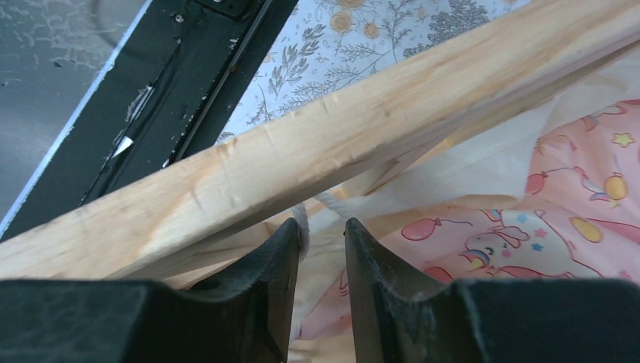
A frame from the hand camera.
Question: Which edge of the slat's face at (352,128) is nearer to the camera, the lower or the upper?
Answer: Lower

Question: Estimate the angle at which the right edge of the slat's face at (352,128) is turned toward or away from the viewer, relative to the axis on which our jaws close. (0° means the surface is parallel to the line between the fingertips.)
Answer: 2° away

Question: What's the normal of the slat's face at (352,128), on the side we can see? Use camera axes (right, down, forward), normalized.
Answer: x=0.01, y=-0.15, z=-0.99

